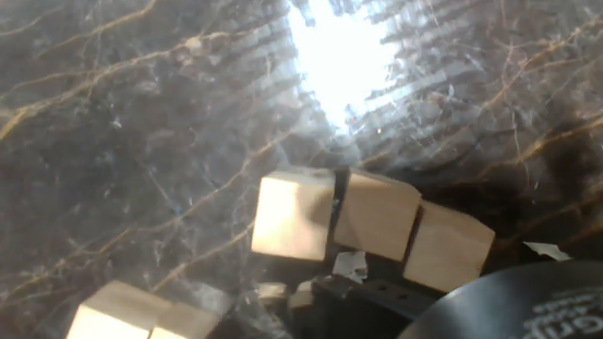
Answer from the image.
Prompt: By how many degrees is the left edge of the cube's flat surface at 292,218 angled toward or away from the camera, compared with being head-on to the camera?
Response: 5° away.

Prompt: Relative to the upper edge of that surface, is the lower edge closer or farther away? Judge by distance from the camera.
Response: Farther away.

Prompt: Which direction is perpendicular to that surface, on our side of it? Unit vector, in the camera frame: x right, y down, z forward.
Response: [-0.07, 0.12, -0.99]

